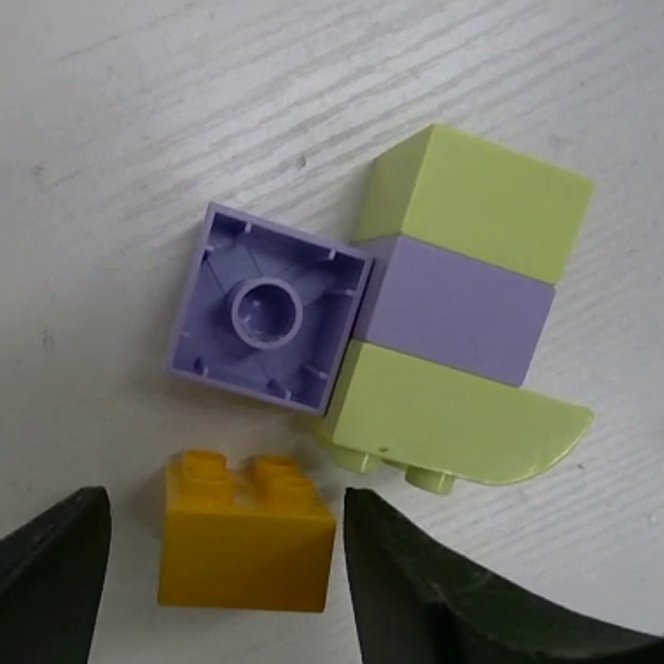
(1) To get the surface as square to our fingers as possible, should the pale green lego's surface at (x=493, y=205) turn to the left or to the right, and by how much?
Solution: Turn it 7° left
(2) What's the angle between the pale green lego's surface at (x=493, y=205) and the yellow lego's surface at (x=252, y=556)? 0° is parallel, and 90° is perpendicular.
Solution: 1°
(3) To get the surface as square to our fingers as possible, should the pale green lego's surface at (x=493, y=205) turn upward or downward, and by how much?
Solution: Turn it 40° down
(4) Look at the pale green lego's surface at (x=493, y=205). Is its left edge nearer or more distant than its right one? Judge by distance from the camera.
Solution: Nearer
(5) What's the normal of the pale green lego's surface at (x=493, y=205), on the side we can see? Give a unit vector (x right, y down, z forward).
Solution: x=0.22, y=0.06, z=-0.97
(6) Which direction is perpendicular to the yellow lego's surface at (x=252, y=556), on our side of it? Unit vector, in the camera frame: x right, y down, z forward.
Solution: x=0.24, y=0.06, z=-0.97
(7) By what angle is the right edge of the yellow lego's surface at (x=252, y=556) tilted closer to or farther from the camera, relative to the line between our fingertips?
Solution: 7° farther
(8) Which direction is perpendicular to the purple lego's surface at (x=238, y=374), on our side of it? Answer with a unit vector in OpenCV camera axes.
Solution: x=0.22, y=0.06, z=-0.97
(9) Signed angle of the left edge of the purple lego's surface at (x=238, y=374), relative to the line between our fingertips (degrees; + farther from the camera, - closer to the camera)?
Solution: -6
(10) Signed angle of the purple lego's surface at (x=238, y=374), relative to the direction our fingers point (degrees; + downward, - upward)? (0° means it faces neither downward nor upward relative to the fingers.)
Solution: -39
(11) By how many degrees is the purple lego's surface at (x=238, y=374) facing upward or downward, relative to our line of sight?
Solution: 7° down
